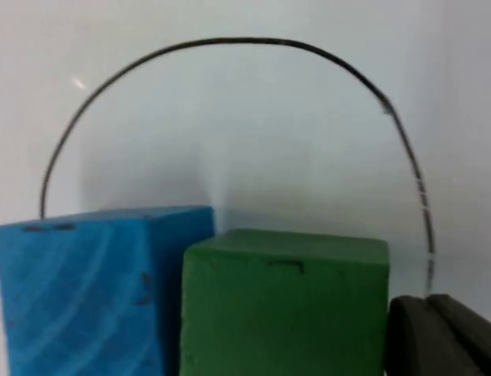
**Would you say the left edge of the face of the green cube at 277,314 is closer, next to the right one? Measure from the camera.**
nope

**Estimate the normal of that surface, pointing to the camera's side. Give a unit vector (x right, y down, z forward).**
x=-0.22, y=-0.03, z=-0.98

